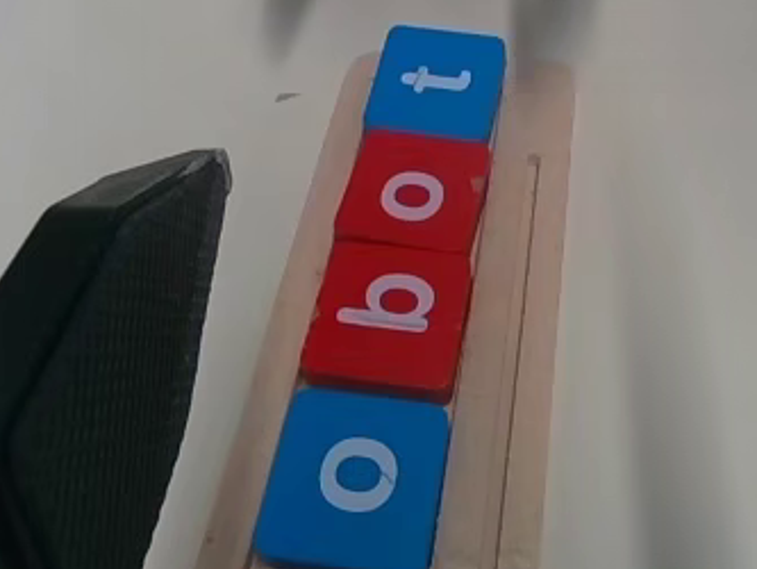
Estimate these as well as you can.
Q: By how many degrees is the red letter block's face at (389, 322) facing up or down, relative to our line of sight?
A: up by 29 degrees
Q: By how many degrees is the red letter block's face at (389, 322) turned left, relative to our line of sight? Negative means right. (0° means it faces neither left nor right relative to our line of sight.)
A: 7
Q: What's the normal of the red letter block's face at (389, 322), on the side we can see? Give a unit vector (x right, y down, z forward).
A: [-0.11, -0.51, -0.85]
